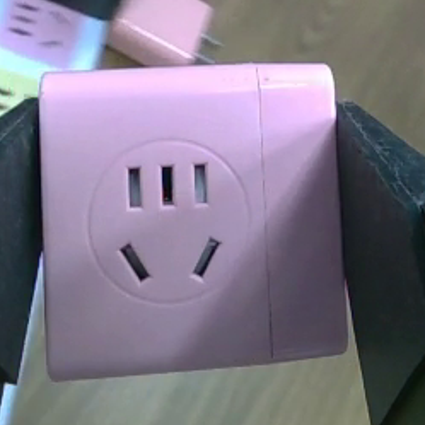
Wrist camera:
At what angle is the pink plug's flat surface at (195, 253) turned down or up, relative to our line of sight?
7 degrees down

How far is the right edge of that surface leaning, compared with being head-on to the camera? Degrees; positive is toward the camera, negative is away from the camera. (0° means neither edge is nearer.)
-3

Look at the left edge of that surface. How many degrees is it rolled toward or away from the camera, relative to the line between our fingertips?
6 degrees toward the camera

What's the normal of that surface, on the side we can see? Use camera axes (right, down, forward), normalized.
[0.08, 0.07, -0.99]

